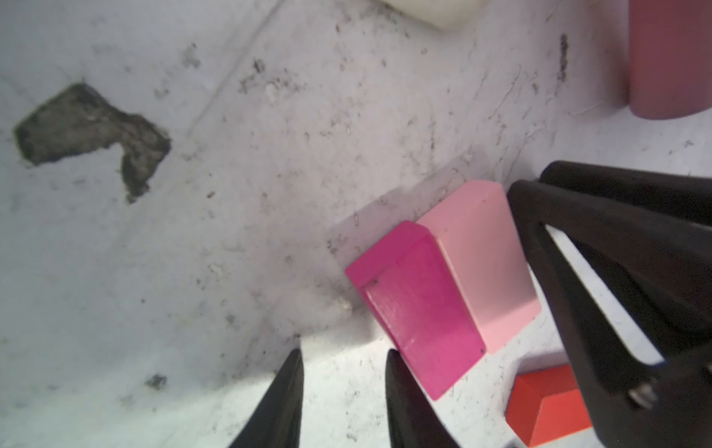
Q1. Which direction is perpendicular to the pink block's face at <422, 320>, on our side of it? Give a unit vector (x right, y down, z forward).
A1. x=0.30, y=0.20, z=-0.93

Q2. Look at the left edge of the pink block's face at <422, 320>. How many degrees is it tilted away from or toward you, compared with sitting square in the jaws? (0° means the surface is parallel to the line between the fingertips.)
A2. toward by 15 degrees

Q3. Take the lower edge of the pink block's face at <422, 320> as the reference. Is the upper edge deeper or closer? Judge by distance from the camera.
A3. closer

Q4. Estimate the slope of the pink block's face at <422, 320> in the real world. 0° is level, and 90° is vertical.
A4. 5 degrees

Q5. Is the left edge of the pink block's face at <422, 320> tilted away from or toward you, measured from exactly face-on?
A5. toward

